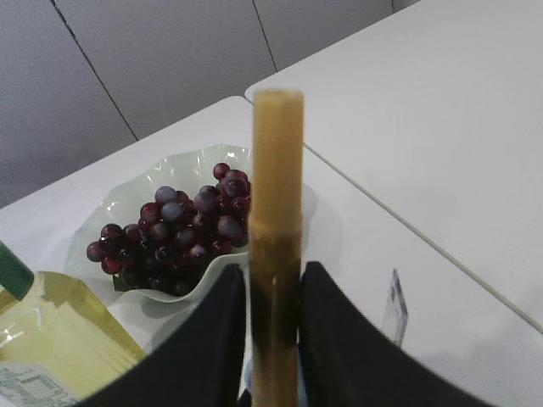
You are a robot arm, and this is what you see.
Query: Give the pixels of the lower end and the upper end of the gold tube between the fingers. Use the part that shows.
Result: (272, 406) and (277, 91)
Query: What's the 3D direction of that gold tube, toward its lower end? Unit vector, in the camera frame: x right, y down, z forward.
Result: x=-0.01, y=0.93, z=0.36
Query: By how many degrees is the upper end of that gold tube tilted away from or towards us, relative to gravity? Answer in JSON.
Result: {"direction": "away", "degrees": 12}
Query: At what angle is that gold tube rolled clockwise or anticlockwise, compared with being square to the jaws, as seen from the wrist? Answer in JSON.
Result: {"direction": "none", "degrees": 0}
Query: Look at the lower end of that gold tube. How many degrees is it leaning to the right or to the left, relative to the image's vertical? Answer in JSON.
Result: {"direction": "left", "degrees": 1}
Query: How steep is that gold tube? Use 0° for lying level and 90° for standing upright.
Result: 65 degrees
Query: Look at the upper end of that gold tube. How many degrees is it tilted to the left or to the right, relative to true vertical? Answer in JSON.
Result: {"direction": "right", "degrees": 23}
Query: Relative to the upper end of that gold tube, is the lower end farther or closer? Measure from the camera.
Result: farther
